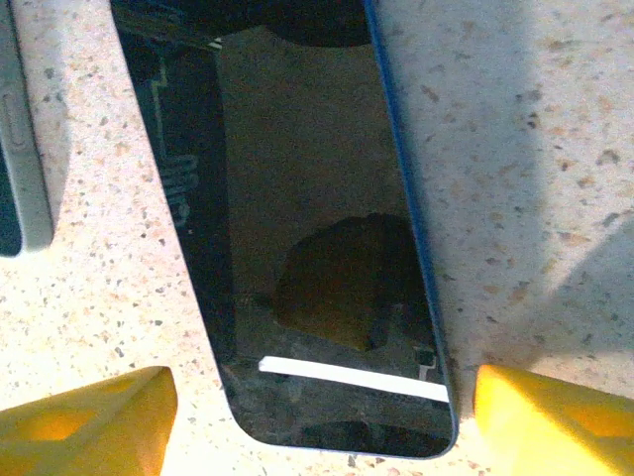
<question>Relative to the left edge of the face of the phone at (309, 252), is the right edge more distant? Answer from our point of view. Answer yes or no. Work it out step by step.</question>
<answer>Normal (right, down, forward): (-0.40, 0.21, -0.89)
Result: No.</answer>
